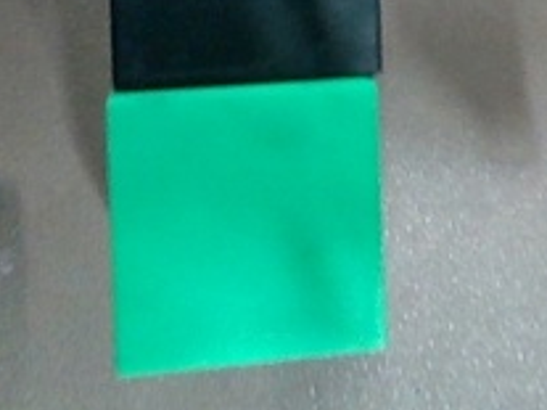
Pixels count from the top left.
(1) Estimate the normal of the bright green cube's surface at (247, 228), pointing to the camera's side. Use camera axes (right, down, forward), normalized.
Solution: x=0.06, y=0.35, z=-0.93
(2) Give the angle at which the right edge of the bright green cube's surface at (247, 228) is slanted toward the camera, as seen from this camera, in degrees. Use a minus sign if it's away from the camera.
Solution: -3
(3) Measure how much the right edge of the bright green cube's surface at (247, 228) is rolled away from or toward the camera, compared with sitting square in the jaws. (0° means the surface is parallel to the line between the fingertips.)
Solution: 8° away from the camera
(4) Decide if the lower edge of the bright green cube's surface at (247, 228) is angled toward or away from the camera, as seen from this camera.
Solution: away from the camera
